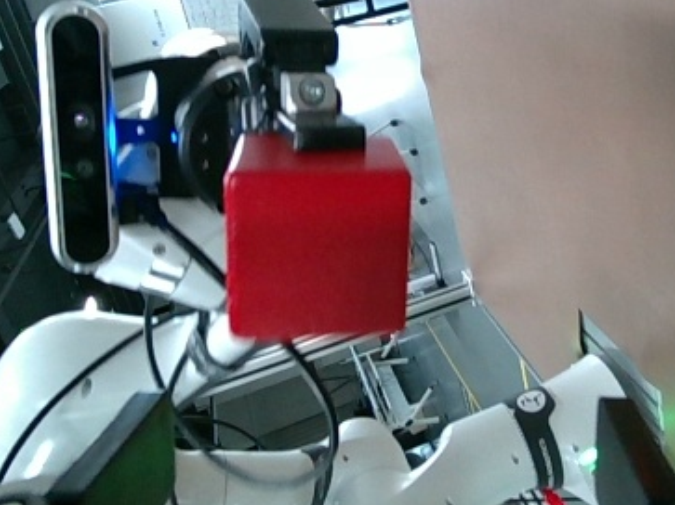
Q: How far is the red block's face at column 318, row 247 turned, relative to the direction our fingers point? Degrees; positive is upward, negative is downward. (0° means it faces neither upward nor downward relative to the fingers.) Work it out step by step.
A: Normal (right, down, forward): (0.08, 0.31, -0.95)
Fingers: (0.13, -0.25, 0.96)
Result: -4
